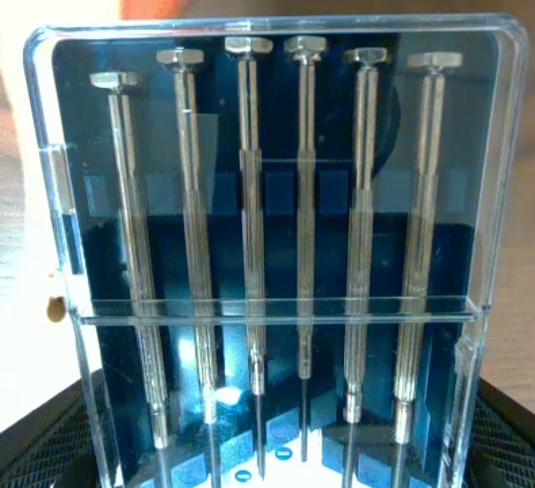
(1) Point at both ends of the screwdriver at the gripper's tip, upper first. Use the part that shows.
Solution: (x=305, y=35) and (x=304, y=460)
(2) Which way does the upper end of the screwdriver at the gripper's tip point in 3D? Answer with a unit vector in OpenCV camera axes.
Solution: [-0.03, -0.94, -0.34]
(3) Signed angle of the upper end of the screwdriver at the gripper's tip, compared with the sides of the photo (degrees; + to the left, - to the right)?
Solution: 0
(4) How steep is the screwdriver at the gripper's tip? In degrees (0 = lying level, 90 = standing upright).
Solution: 4 degrees.
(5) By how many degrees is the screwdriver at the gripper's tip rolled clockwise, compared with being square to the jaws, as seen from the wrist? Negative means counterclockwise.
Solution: -1
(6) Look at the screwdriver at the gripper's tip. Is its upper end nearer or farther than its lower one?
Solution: Nearer.
